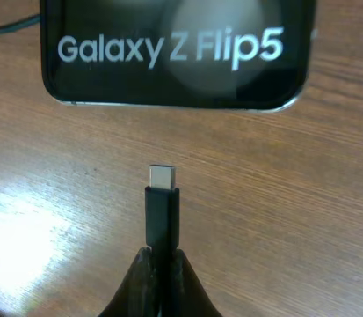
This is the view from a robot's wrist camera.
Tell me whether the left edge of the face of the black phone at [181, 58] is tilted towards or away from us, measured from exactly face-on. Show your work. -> Normal (right, down, forward): [-0.25, 0.15, -0.96]
Result: away
